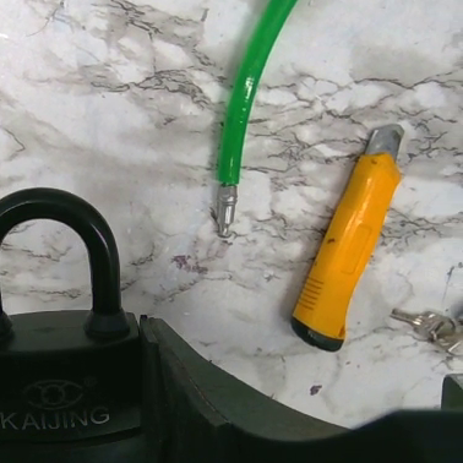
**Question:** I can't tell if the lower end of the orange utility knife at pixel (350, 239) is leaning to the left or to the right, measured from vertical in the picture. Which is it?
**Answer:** left

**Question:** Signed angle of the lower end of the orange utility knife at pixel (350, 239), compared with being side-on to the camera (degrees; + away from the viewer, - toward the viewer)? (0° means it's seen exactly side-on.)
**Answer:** 2

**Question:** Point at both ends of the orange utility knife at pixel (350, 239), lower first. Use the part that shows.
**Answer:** (307, 344) and (396, 125)

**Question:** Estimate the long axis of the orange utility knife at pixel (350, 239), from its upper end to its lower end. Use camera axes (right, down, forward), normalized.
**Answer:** [-0.30, 0.95, 0.07]

